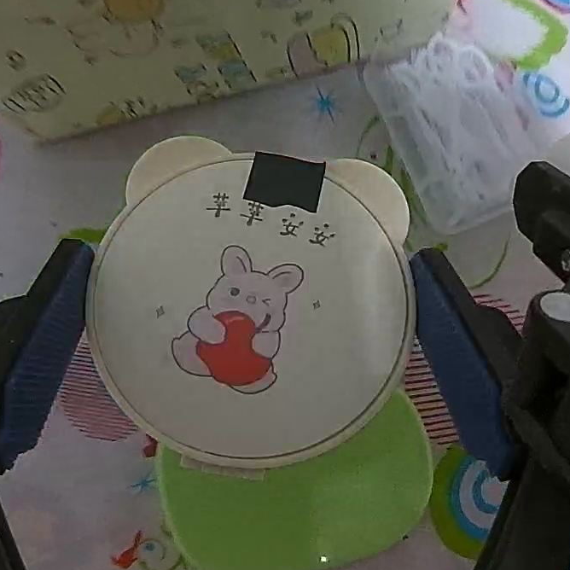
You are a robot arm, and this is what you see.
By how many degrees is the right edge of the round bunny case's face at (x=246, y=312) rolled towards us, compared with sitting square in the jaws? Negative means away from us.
0

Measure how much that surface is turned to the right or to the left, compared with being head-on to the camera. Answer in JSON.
{"direction": "right", "degrees": 1}

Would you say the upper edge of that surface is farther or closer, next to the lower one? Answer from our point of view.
farther

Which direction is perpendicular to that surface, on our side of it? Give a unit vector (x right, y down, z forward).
[0.08, -0.21, -0.97]

